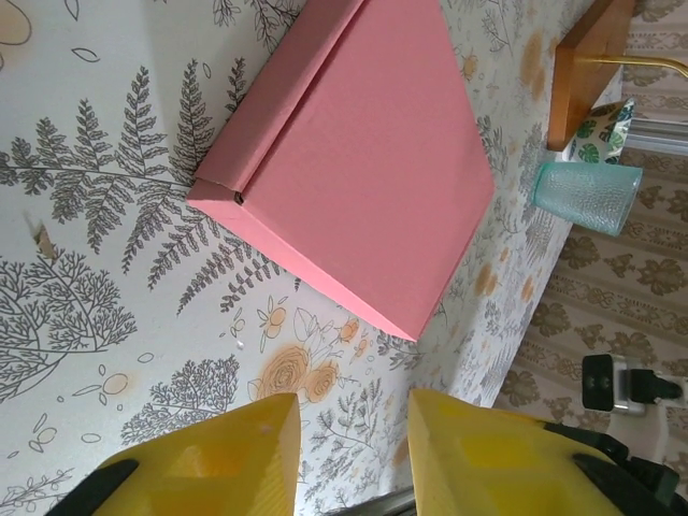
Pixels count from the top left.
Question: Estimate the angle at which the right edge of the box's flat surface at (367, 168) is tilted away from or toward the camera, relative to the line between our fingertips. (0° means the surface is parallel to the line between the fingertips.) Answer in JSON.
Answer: {"direction": "away", "degrees": 49}

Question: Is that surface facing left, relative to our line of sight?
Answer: Nope.

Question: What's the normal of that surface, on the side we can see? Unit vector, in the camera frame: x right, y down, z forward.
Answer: [0.75, 0.30, -0.59]

